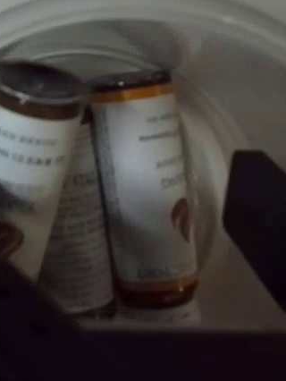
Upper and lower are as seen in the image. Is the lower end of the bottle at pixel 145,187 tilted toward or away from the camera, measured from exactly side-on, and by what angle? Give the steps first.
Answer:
Ends: lower 159,308; upper 132,72
Axis, upper to lower (right, down, forward): (0.10, 0.98, 0.19)
Result: 11 deg away
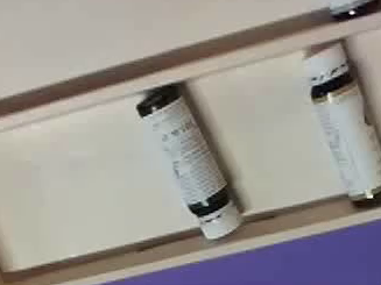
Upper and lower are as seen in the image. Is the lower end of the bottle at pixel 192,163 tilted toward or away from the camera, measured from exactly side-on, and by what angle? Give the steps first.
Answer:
Ends: lower 227,235; upper 156,89
Axis, upper to lower (right, down, forward): (0.43, 0.89, 0.15)
Result: 10 deg away
